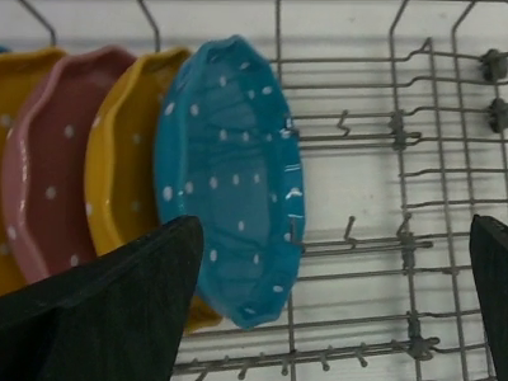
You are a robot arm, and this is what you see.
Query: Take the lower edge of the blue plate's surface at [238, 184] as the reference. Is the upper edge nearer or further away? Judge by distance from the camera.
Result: Further away
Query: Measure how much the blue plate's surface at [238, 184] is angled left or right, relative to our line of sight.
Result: 65 degrees right
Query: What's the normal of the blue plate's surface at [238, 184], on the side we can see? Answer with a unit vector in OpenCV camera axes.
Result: [0.91, -0.09, -0.40]
